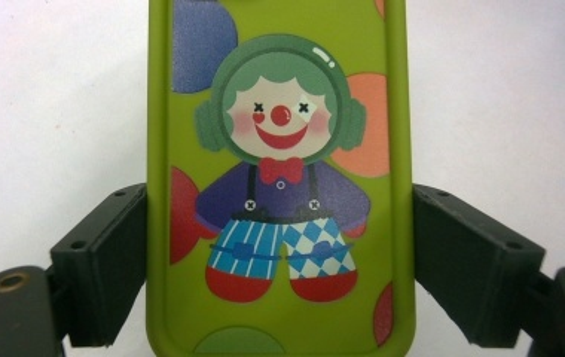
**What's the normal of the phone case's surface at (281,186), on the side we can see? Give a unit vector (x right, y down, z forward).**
[0.12, -0.04, -0.99]

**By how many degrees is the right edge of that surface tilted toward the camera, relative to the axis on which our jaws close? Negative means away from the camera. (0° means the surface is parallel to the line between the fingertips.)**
-1

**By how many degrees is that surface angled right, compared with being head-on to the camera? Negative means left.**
7

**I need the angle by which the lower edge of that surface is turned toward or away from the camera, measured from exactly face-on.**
1 degree toward the camera

